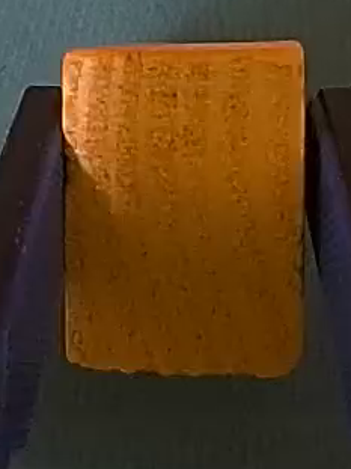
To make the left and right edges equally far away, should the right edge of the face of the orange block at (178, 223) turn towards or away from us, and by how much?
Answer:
Turn it 7° away from us
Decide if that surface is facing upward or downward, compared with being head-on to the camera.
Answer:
Down
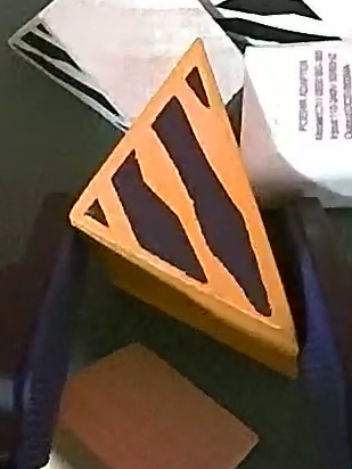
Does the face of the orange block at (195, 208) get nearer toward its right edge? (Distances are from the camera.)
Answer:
No
